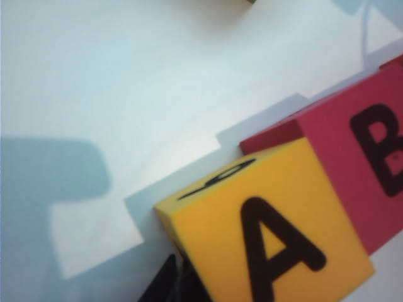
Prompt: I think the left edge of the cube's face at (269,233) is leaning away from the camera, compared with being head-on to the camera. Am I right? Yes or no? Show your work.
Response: Normal (right, down, forward): [0.21, -0.18, -0.96]
Result: no

